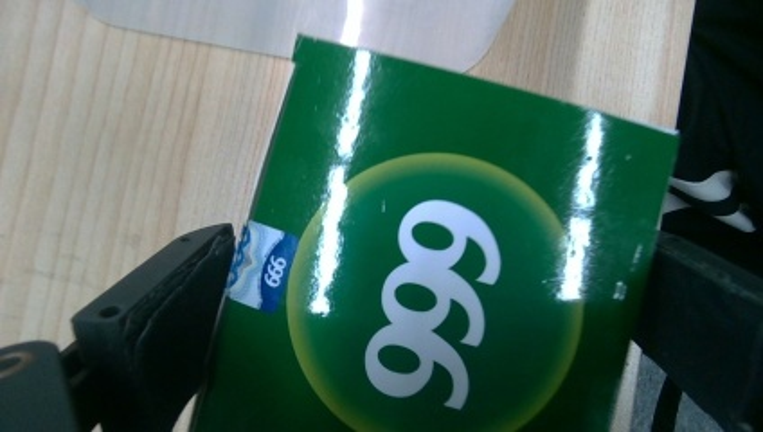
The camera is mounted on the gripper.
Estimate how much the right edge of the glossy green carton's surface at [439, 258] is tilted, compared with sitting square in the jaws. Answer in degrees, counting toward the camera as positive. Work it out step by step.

Normal (right, down, forward): [-0.02, -0.06, -1.00]
Line between the fingertips: [1.00, 0.00, 0.00]
Result: 1

